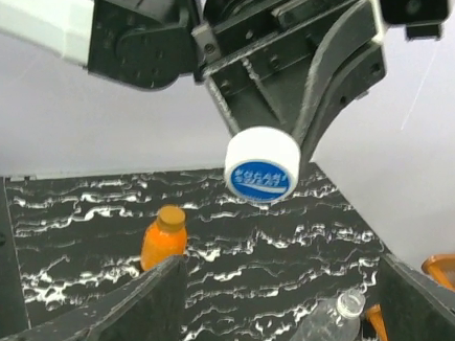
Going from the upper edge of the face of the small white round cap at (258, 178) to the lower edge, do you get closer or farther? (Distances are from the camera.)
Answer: Farther
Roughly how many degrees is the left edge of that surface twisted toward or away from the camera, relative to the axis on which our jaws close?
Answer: Away by 5 deg
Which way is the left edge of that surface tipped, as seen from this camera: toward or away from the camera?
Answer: Away
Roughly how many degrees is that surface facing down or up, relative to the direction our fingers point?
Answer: Down by 8 deg
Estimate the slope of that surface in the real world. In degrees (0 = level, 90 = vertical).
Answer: 71 deg
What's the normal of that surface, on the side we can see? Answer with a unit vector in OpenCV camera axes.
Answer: [-0.16, 0.80, -0.58]
